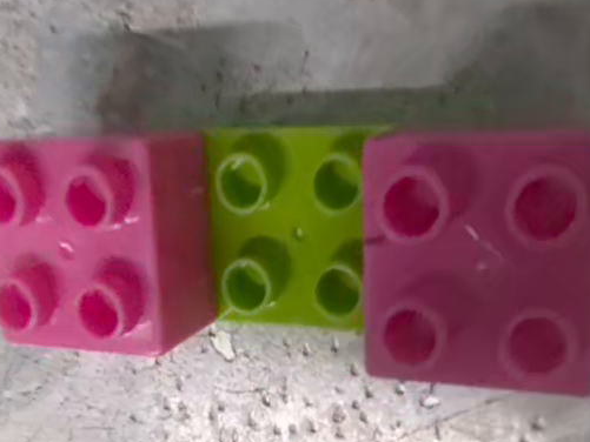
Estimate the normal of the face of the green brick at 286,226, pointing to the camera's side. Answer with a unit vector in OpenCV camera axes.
[-0.29, 0.15, -0.94]
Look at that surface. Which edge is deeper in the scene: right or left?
Left
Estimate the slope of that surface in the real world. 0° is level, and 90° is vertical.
0 degrees
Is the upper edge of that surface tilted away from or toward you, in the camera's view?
Toward
